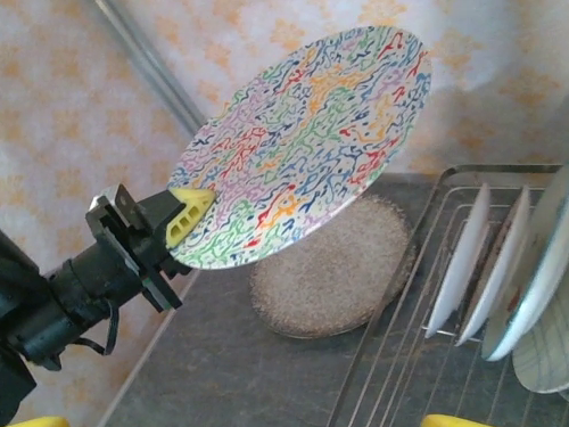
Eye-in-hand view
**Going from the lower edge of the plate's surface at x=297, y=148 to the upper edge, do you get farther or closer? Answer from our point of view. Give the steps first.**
Normal (right, down, forward): [-0.54, -0.60, -0.59]
Result: Farther.

